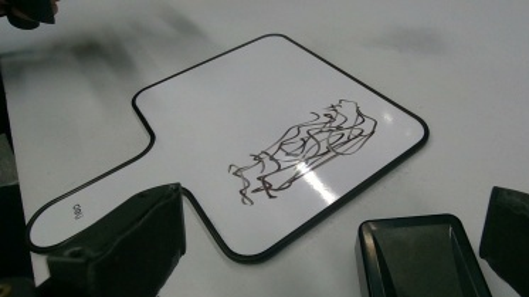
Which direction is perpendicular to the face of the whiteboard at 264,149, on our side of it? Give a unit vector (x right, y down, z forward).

x=-0.18, y=-0.68, z=-0.71

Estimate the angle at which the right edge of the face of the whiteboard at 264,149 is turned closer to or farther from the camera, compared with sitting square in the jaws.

6 degrees closer

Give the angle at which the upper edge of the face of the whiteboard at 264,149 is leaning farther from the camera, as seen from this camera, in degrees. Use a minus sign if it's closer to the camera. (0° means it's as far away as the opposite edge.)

43

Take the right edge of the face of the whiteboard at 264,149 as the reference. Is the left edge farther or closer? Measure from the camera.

farther

